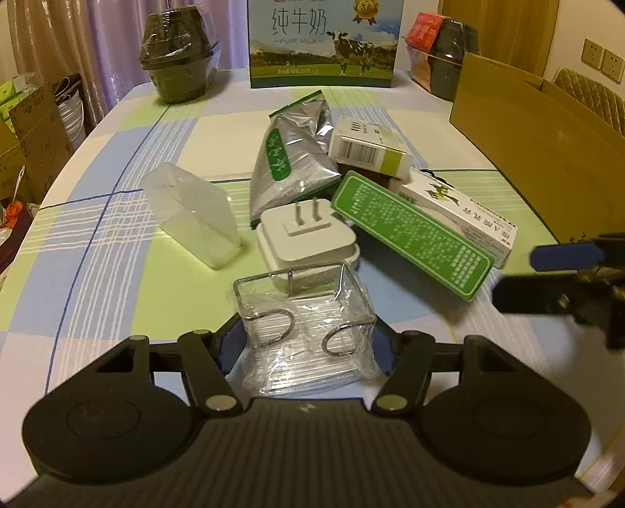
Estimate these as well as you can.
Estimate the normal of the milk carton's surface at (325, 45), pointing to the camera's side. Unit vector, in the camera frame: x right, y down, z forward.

(0.18, 0.76, -0.62)

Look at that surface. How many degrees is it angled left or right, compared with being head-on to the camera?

13° right

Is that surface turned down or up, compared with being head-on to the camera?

Down

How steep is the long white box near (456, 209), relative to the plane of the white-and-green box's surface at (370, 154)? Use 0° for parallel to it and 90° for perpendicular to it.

35°

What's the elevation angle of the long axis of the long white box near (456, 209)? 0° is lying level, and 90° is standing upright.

1°

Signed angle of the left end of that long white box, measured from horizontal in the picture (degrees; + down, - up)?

-32

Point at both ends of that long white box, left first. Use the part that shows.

(395, 173) and (513, 248)

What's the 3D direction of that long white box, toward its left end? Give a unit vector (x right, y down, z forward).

(-0.71, -0.56, 0.44)

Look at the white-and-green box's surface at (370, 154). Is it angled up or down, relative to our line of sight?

Down

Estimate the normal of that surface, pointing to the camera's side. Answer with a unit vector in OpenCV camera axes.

(-0.14, 0.55, -0.82)

